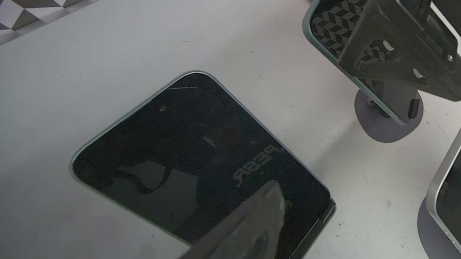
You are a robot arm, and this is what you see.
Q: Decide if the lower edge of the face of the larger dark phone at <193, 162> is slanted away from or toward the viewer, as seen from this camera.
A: Away from the viewer.
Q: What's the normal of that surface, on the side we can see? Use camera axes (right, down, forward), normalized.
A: [0.18, 0.27, -0.95]
